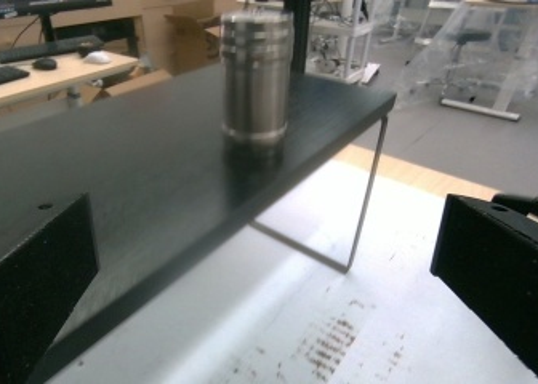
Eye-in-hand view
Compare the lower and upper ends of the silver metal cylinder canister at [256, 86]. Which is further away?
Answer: Lower.
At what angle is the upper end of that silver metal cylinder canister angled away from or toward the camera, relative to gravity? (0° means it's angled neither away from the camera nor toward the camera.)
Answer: 1 degree toward.
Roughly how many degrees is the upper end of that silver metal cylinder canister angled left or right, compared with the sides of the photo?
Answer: 4 degrees right.
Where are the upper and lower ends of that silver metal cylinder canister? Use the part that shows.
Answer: [261, 10] and [252, 154]
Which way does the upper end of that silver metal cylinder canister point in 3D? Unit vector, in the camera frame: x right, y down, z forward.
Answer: x=0.08, y=-0.82, z=-0.57
